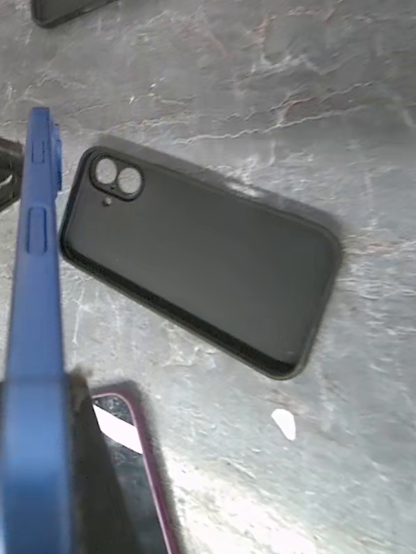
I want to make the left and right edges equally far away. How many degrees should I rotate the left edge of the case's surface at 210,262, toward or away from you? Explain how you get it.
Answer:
Normal (right, down, forward): (-0.28, 0.04, -0.96)
Result: Turn it 16 degrees toward me.
